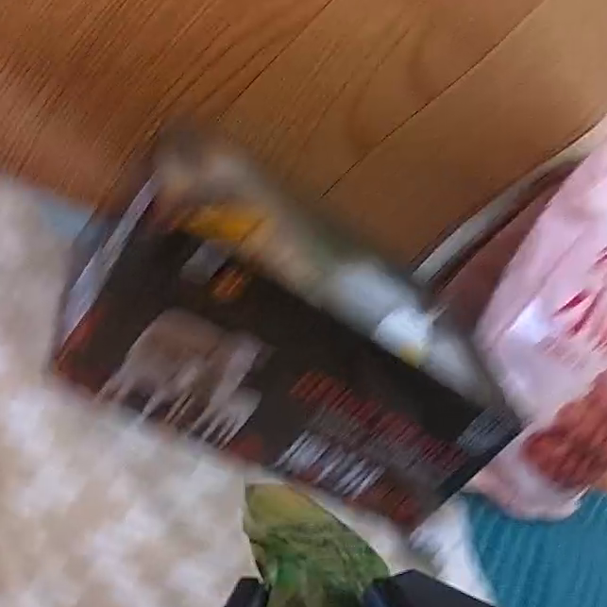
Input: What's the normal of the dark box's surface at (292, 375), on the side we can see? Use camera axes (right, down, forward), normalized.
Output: [0.18, 0.51, -0.84]
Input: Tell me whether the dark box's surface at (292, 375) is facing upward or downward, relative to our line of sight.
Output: Downward.
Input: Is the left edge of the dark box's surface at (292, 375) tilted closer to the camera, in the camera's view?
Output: Yep.
